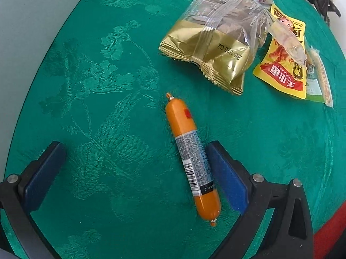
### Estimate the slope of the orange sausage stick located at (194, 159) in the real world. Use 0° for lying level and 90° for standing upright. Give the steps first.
Ends: lower (213, 226); upper (169, 92)
Axis, upper to lower (right, down, forward): [0.33, 0.93, -0.14]
Up: [0.21, -0.21, -0.96]
Result: 1 degree.

